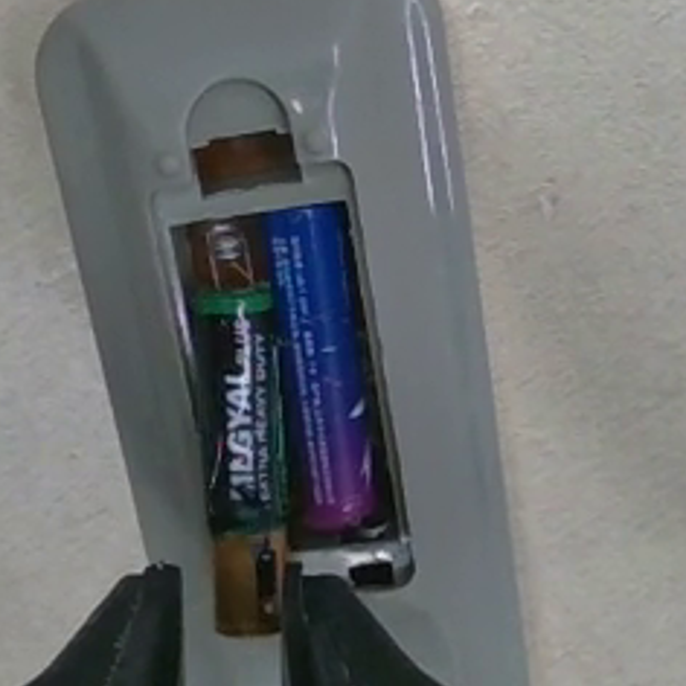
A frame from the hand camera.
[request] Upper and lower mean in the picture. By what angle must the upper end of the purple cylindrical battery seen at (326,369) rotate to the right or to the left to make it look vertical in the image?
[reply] turn it 7 deg right
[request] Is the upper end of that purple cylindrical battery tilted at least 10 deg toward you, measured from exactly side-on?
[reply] yes
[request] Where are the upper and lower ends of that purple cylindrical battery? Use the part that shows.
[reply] (305,206) and (347,532)
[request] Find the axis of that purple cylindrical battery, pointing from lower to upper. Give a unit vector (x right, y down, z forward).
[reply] [-0.12, -0.94, -0.33]
